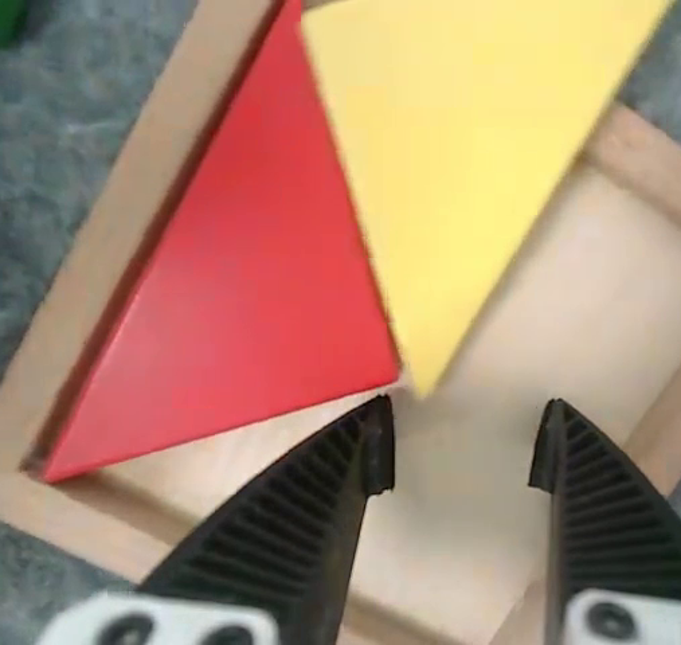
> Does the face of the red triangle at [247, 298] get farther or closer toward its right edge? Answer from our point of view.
Closer.
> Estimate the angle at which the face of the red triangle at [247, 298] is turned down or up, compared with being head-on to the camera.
Down by 6 degrees.
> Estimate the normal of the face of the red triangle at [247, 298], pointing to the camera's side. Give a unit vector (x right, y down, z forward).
x=-0.11, y=0.14, z=-0.98
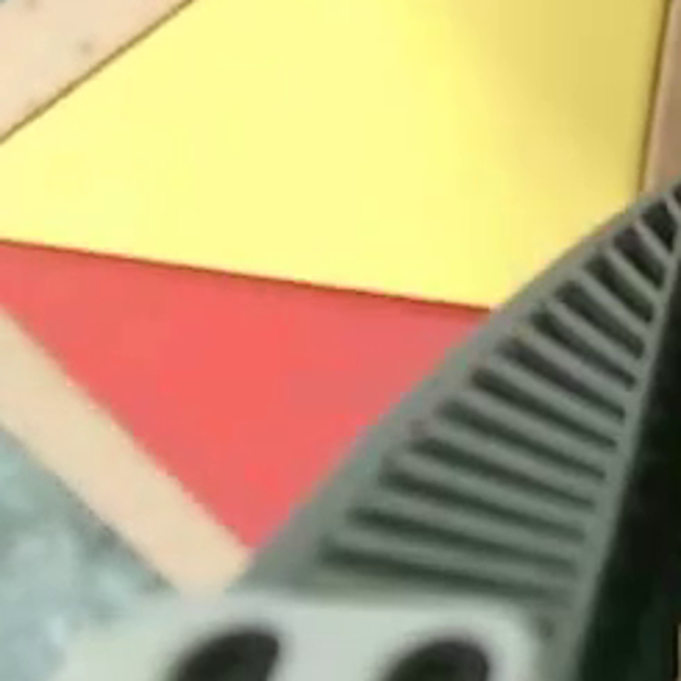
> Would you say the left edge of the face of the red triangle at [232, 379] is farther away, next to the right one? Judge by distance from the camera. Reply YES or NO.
YES
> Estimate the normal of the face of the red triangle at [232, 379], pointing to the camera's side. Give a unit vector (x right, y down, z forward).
x=-0.34, y=0.51, z=-0.79
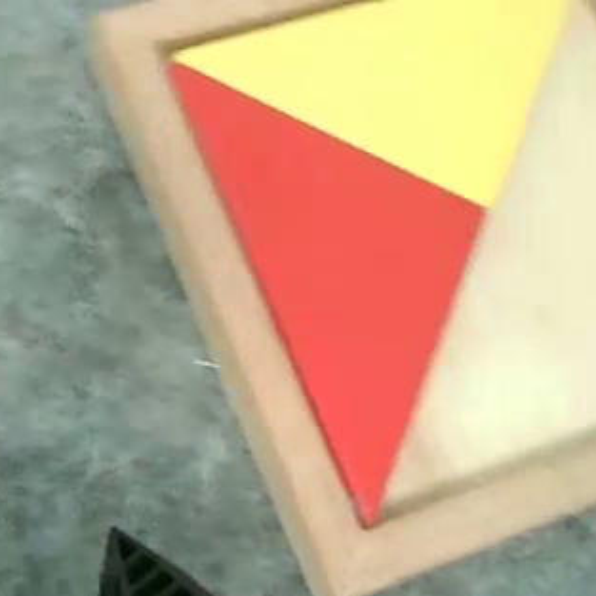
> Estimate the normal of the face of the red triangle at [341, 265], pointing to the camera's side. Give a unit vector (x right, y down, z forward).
x=0.38, y=-0.39, z=-0.84
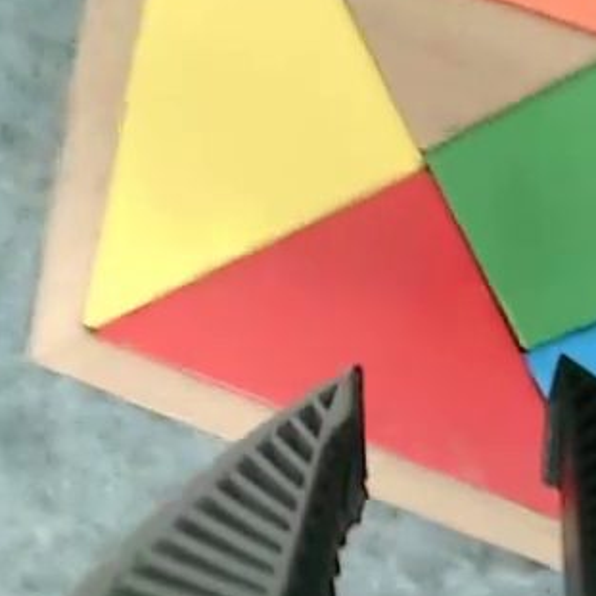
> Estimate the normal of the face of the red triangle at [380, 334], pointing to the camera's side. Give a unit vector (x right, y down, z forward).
x=-0.37, y=0.24, z=-0.90
